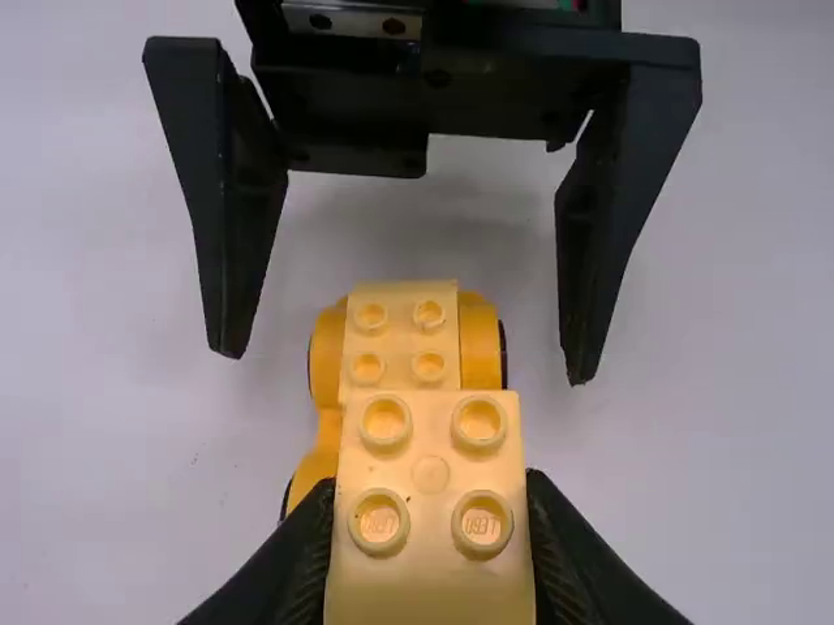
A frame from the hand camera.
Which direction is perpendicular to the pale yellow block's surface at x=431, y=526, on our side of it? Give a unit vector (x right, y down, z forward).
x=-0.05, y=-0.50, z=-0.87
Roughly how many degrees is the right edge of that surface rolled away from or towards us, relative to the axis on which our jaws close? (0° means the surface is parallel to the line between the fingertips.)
Towards us by 1°
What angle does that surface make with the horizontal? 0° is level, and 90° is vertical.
4°
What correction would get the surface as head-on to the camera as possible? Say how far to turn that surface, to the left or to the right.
Turn it to the right by 1°
